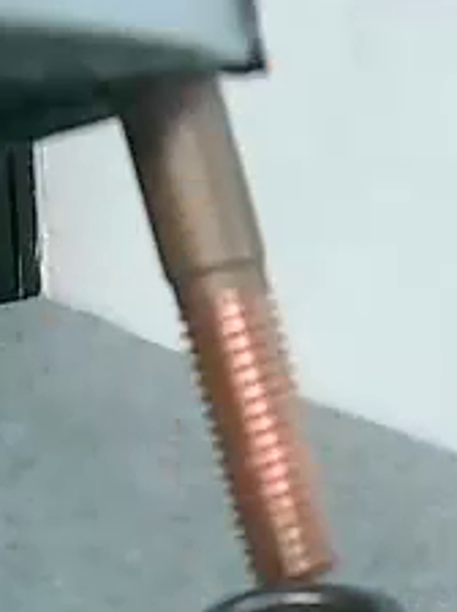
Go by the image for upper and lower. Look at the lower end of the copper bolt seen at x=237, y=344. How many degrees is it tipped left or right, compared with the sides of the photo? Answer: 14 degrees right
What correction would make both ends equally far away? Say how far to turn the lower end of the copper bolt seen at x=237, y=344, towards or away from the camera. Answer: Turn it 15 degrees towards the camera
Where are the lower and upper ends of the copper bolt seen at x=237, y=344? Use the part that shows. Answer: x=297, y=582 and x=169, y=81
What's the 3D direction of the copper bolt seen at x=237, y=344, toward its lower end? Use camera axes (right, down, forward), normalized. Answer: (0.23, 0.95, 0.22)
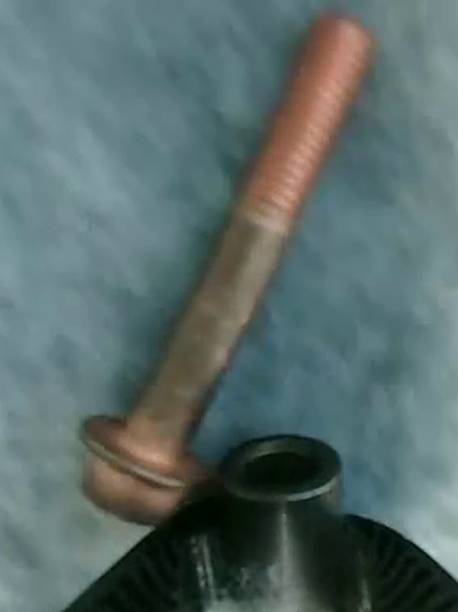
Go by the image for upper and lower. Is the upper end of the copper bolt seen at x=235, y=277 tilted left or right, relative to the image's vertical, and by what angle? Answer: 26 degrees right
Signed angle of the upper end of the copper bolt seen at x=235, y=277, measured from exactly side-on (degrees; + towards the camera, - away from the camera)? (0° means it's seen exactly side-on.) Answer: 7
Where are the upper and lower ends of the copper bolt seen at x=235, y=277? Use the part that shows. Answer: x=359, y=24 and x=118, y=514
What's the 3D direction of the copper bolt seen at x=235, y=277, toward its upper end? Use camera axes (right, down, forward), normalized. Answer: (0.44, -0.88, -0.15)
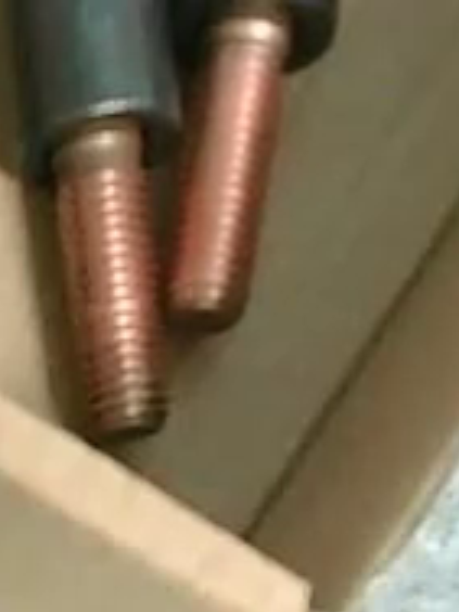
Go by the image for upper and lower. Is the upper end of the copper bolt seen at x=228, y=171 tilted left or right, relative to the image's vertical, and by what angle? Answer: 8 degrees right
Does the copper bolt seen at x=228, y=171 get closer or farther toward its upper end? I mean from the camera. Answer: Farther
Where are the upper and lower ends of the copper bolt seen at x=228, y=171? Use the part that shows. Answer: x=253, y=1 and x=204, y=329
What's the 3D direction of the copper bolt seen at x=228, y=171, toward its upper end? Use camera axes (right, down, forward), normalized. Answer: (0.10, -0.95, 0.30)
